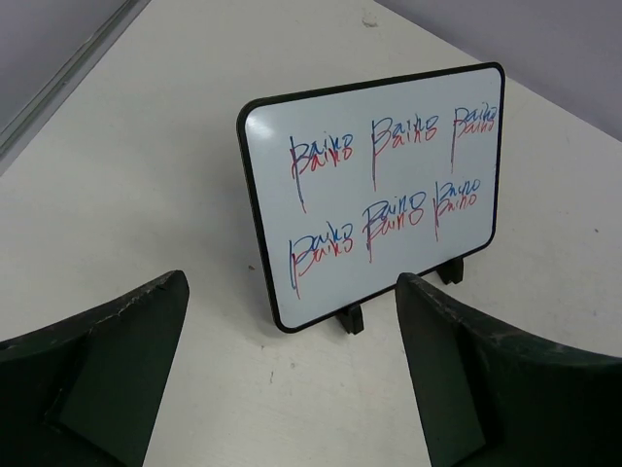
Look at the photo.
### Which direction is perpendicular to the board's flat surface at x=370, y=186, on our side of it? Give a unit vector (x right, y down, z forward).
(0.49, 0.28, -0.83)

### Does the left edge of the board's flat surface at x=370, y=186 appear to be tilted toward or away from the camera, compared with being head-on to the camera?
toward

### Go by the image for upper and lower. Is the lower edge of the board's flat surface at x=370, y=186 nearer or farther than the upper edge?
farther

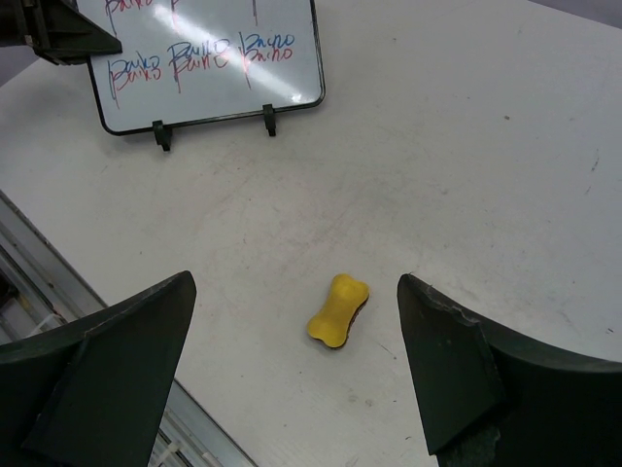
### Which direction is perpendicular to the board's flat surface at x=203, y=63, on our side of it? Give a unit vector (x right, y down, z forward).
(-0.06, 0.20, -0.98)

